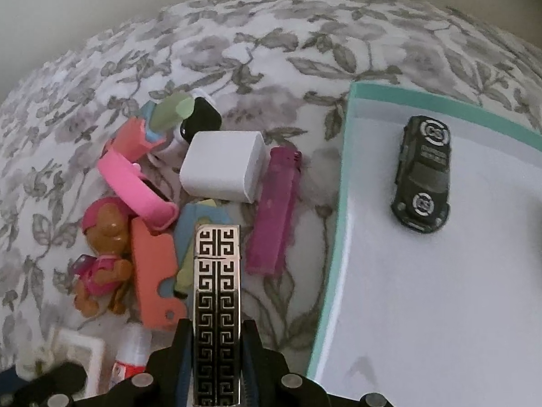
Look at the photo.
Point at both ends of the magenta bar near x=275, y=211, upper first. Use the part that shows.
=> x=287, y=147 and x=261, y=276
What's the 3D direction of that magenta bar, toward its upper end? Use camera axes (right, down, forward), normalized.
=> x=0.19, y=-0.90, z=0.40
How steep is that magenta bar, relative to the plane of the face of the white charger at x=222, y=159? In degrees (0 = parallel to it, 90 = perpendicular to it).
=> 1 deg
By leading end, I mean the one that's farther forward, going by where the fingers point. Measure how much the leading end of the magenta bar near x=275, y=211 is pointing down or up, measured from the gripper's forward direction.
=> up by 64 deg
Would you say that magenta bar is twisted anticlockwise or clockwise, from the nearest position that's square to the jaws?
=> clockwise
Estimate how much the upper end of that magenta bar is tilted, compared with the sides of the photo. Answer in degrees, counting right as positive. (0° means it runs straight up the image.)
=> 11
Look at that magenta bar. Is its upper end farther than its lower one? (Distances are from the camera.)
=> yes
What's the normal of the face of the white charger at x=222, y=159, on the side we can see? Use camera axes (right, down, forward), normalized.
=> x=-0.18, y=-0.43, z=-0.89
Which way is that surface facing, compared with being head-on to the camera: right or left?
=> left
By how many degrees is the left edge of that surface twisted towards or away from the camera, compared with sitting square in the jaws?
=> away by 22 deg
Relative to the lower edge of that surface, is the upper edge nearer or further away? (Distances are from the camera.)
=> further away
